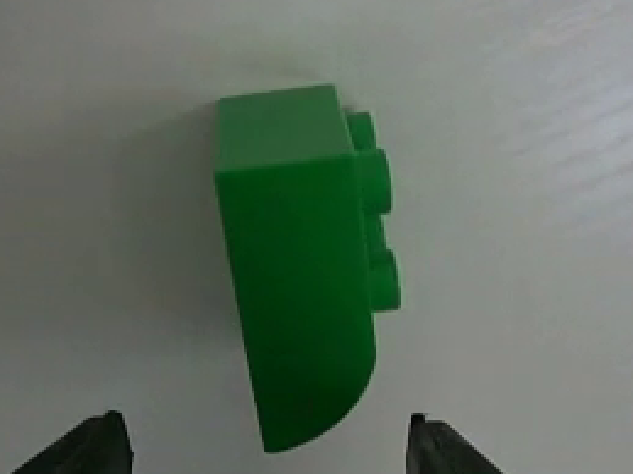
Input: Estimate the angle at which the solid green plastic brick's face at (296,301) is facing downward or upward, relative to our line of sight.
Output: Down by 27°.
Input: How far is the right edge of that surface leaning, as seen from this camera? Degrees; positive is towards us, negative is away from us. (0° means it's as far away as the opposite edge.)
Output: -4
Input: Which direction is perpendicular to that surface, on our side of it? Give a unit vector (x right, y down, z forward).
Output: x=0.08, y=0.39, z=-0.92
